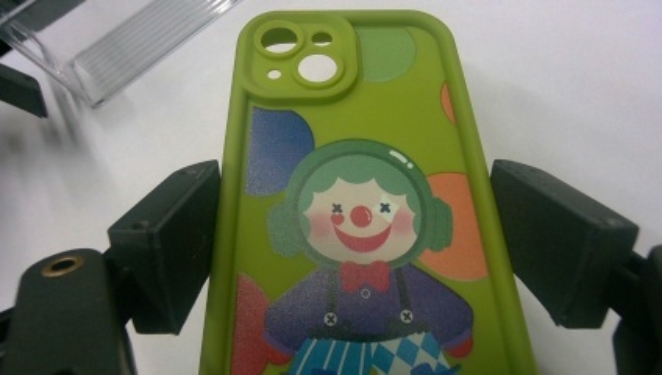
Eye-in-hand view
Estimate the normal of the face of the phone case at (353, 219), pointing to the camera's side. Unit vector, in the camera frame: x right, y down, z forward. (0.02, -0.41, -0.91)
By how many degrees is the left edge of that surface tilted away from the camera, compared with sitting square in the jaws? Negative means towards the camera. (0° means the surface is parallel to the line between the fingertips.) 0
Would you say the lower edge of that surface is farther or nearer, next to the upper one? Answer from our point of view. nearer
